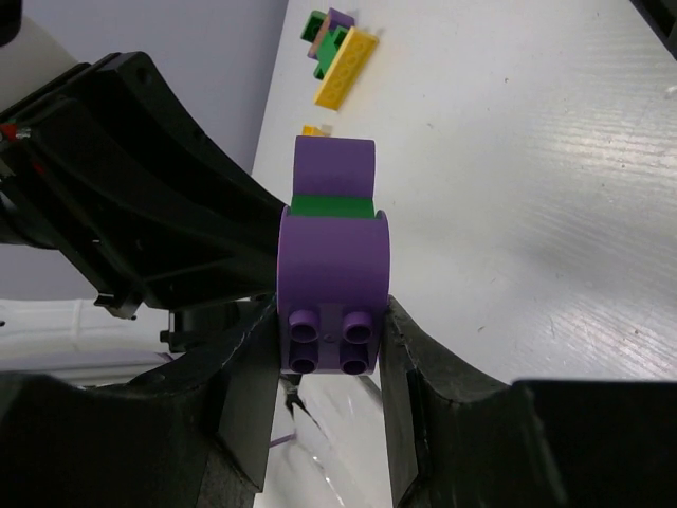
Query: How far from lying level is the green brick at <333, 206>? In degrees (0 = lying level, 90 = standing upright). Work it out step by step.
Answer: Ends: left <291, 204>; right <375, 209>
Axis, right to left (right, down, forward): [-1.00, -0.05, -0.04]
Up: [-0.85, -0.07, -0.52]
Result: 61°
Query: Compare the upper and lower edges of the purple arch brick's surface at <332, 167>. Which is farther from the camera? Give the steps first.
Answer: Normal (right, down, forward): [0.10, -0.18, -0.98]
Result: Upper
